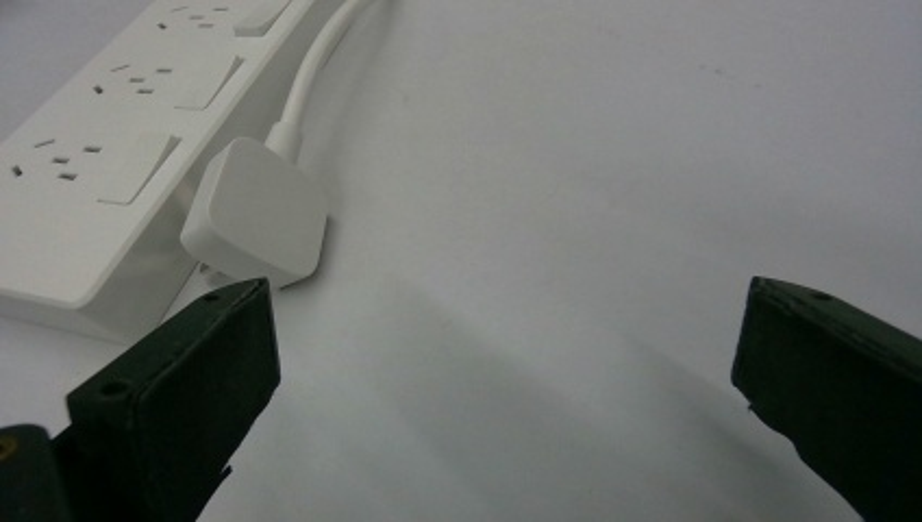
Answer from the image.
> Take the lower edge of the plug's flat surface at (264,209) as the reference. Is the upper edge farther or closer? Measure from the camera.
farther
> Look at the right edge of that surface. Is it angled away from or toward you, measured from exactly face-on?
away from me
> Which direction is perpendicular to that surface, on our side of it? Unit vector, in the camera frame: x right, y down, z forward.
x=0.80, y=-0.27, z=-0.53
